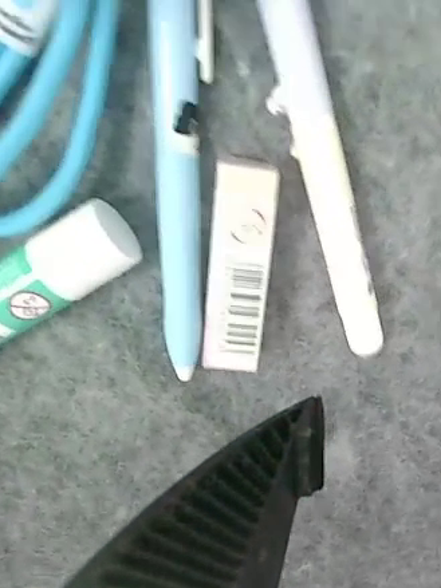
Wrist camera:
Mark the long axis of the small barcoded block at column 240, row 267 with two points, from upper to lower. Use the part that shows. column 252, row 161 and column 228, row 370
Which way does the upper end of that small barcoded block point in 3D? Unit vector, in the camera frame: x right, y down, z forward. [0.10, -0.94, -0.32]
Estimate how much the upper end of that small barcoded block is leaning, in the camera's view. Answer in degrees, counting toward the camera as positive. 16
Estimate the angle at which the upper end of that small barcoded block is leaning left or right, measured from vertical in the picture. Right by 7 deg.
